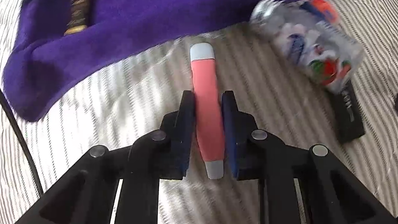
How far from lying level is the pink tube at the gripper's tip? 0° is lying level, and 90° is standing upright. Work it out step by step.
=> Ends: lower 215,179; upper 200,42
Axis, upper to lower (right, down, forward): (0.10, 0.98, -0.16)
Up: (-0.04, -0.17, -0.98)
Result: 1°
